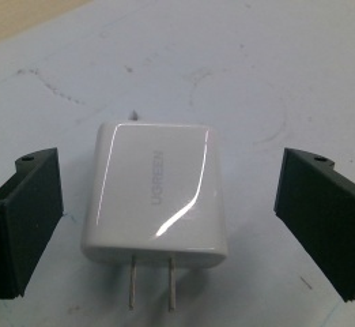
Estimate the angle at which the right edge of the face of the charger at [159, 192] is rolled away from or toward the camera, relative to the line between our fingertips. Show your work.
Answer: Normal (right, down, forward): [0.13, -0.48, -0.87]
Line between the fingertips: [0.99, 0.00, 0.12]
Result: 2° away
